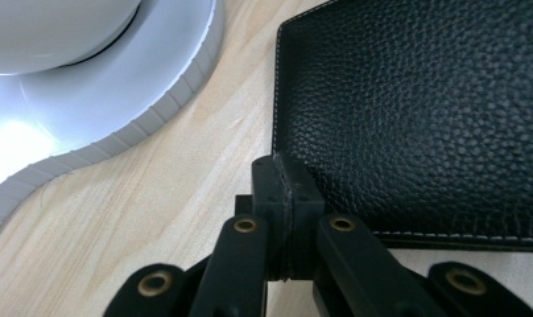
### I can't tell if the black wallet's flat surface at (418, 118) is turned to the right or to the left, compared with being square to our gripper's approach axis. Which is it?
To the left.

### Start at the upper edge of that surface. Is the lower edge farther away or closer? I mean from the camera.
Closer.

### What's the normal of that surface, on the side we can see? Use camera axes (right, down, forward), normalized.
[-0.49, -0.24, -0.84]

